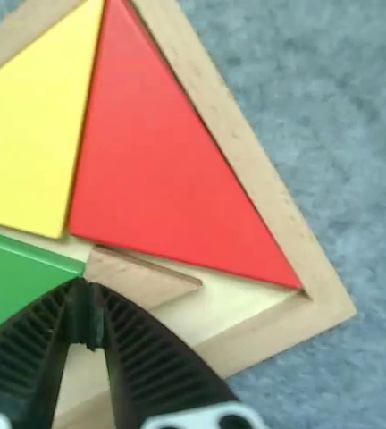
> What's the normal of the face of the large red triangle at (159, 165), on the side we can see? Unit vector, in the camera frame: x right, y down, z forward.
(0.05, 0.18, -0.98)
